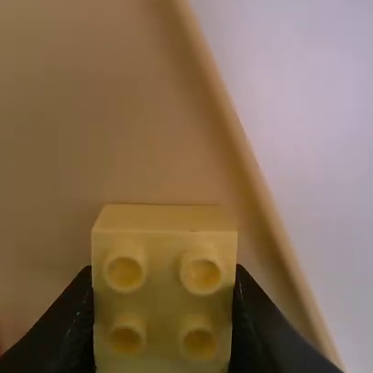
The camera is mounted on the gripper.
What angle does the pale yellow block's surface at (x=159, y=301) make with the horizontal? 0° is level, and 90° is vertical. 8°
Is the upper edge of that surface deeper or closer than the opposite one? closer
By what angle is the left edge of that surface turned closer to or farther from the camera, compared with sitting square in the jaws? 2° farther
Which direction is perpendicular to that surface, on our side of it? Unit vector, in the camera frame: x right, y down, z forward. (0.05, 0.11, -0.99)
